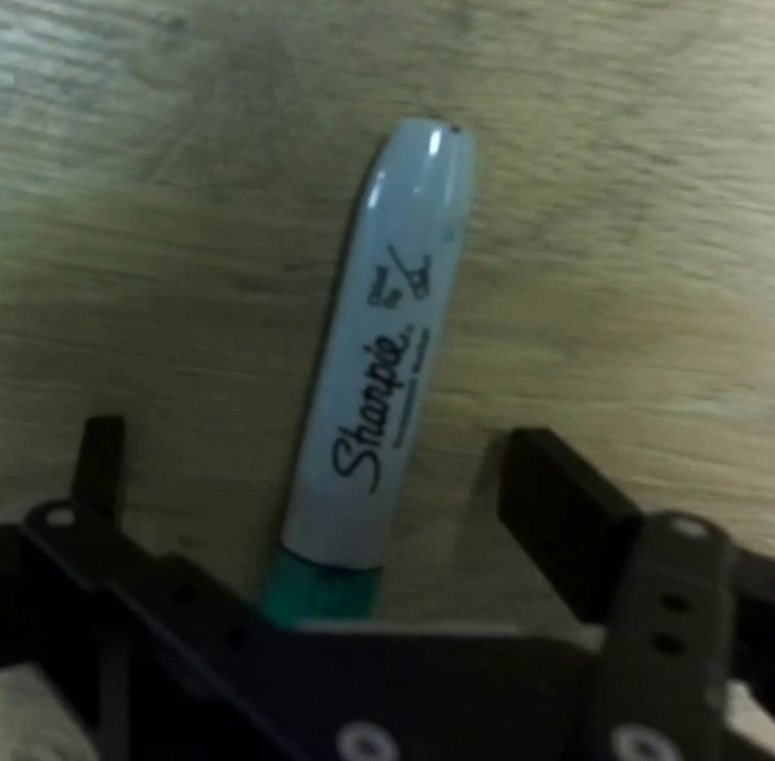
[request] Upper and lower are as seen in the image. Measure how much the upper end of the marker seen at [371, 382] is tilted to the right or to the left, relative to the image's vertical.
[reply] 13° right.
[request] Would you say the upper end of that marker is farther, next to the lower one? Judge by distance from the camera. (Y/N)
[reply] N
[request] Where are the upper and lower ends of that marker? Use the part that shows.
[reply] [433, 120] and [312, 634]
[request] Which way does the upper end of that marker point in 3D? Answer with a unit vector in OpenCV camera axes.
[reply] x=0.22, y=-0.96, z=-0.19
